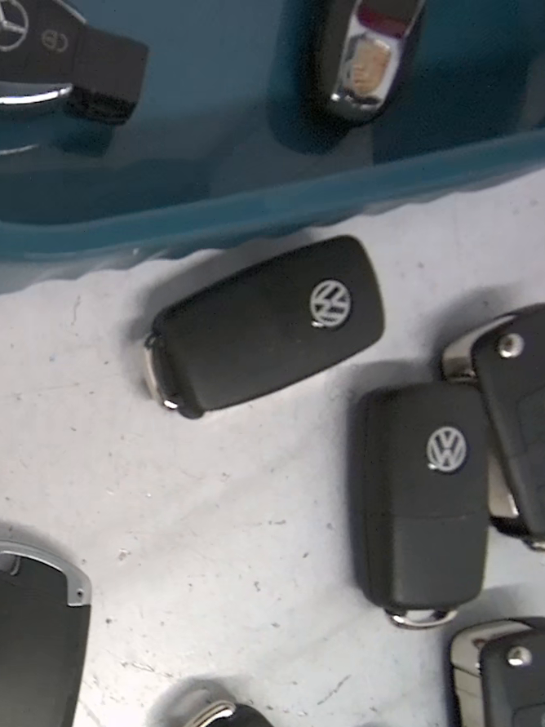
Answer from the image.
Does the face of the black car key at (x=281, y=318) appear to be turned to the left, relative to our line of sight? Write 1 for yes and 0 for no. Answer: 0
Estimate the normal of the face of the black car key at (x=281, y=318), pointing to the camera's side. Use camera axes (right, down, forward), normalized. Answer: x=0.60, y=-0.08, z=-0.80
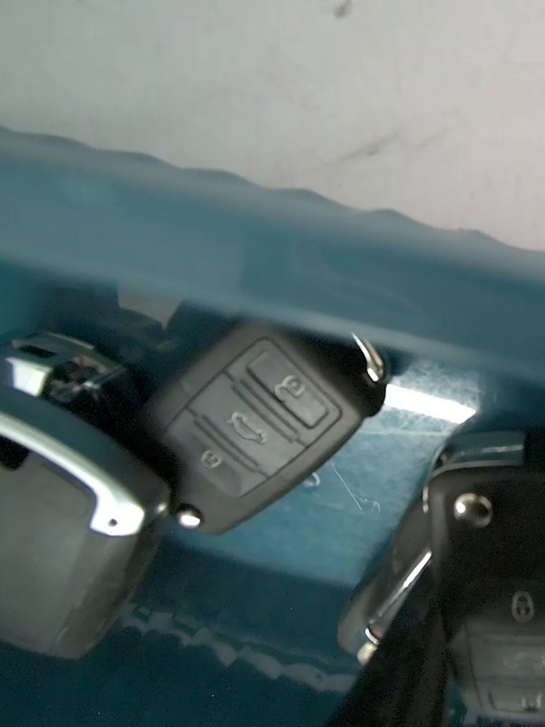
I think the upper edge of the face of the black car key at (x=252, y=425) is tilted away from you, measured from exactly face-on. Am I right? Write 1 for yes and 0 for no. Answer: 0
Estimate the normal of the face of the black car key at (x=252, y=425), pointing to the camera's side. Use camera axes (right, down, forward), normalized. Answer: x=-0.55, y=0.38, z=-0.75
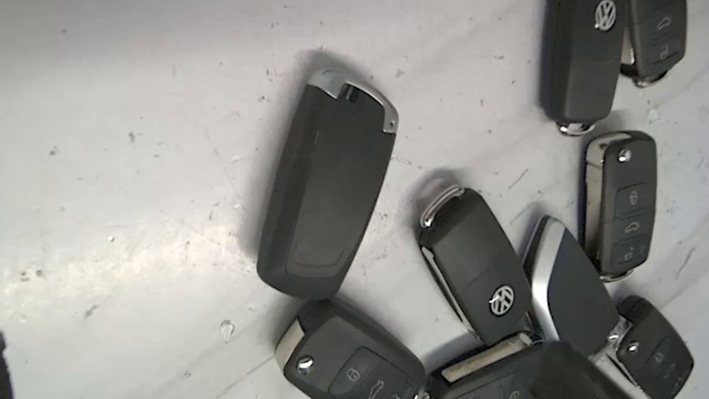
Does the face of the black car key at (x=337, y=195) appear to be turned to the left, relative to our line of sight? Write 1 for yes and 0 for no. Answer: 0
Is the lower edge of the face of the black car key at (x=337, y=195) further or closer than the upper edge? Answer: further
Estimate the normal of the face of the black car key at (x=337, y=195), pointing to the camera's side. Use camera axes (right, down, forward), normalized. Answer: x=0.51, y=0.33, z=-0.80
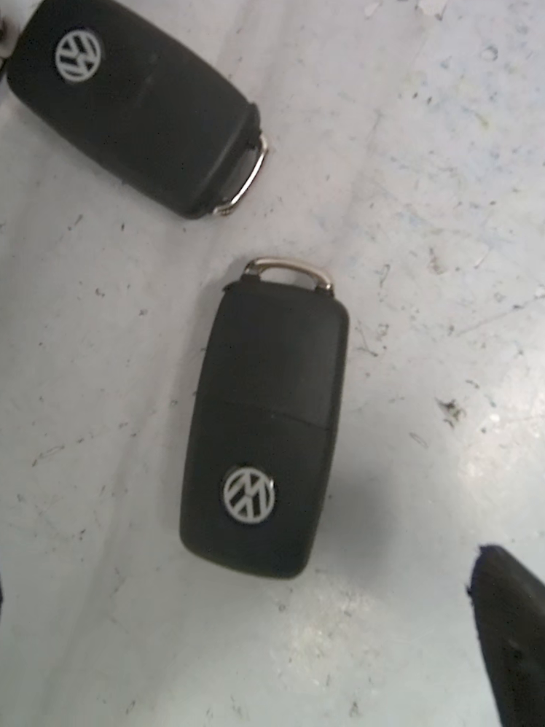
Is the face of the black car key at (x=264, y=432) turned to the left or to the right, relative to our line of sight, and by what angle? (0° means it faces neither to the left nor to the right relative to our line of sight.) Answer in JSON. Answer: {"direction": "left", "degrees": 3}
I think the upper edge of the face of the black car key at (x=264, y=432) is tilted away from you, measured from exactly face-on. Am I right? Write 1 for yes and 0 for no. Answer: 0
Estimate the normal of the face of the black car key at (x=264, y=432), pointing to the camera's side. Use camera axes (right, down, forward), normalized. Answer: x=-0.04, y=0.10, z=-0.99
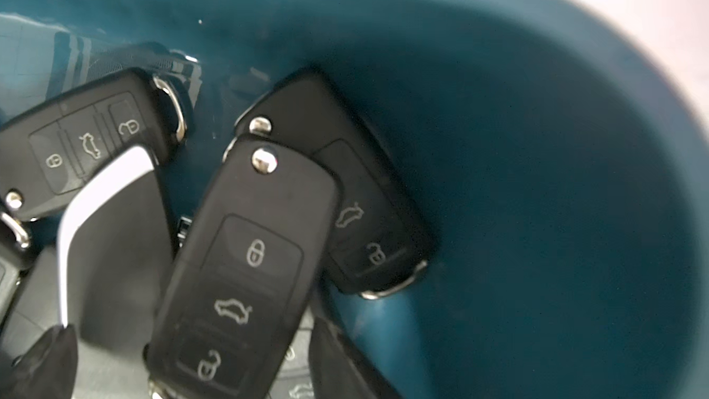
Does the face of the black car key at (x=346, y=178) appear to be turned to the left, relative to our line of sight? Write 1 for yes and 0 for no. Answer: 0
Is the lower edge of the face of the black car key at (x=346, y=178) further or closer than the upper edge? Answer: further
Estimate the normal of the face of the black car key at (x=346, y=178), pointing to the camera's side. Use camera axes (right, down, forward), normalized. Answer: x=0.28, y=0.29, z=-0.91
